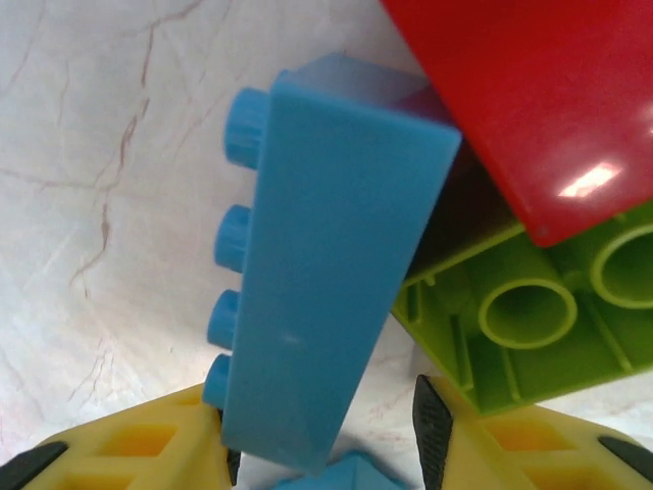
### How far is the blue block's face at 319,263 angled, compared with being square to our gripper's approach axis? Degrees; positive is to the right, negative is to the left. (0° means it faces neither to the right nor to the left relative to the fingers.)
-10

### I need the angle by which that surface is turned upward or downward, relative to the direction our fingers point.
down by 4°

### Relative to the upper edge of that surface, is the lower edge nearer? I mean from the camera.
no

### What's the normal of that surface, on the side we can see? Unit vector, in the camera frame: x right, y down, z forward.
(-0.17, 0.49, -0.85)

